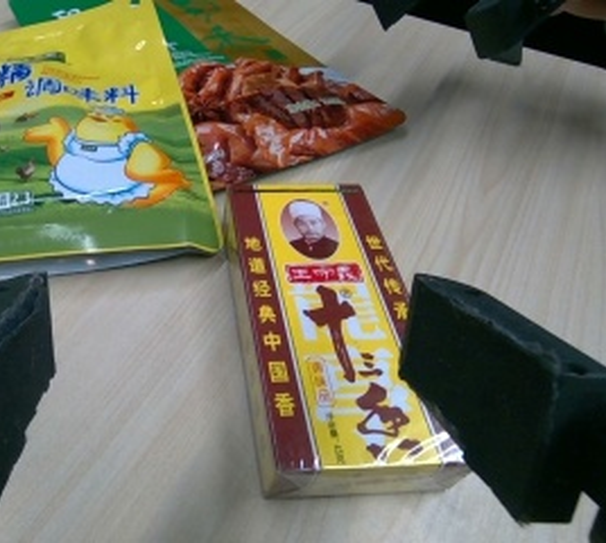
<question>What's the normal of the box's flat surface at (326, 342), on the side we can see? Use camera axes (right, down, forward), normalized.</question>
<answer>(0.22, -0.64, -0.73)</answer>
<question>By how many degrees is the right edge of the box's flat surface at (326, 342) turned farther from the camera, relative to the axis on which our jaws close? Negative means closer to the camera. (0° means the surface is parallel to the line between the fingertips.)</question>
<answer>2</answer>
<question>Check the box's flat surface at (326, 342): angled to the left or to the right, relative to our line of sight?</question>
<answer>to the right</answer>
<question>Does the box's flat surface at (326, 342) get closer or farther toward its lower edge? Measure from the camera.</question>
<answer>closer</answer>
